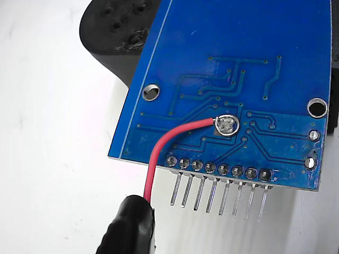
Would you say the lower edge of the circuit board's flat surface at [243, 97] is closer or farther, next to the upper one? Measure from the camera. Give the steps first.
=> Normal (right, down, forward): [-0.34, -0.38, -0.86]
Result: closer
